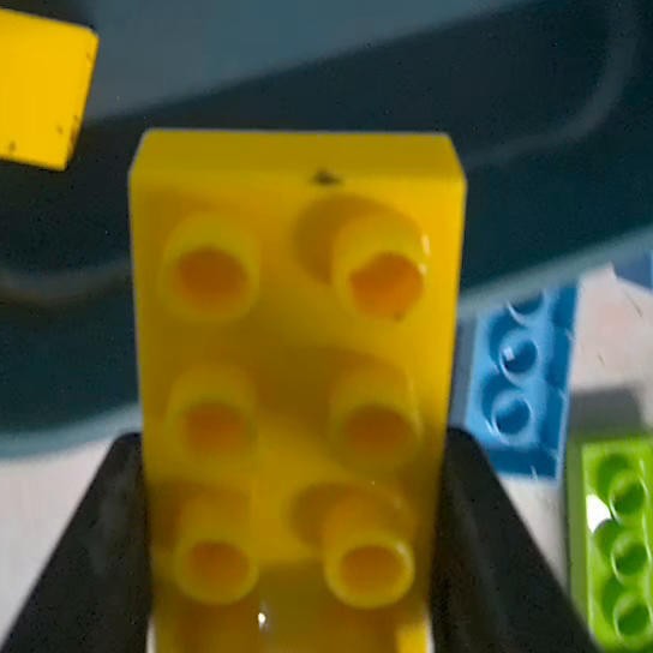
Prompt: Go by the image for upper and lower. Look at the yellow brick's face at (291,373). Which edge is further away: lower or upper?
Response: Lower

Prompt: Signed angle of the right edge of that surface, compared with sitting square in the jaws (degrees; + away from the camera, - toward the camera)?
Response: -2

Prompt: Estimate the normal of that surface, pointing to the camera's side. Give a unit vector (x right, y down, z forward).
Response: [0.01, 0.53, -0.85]

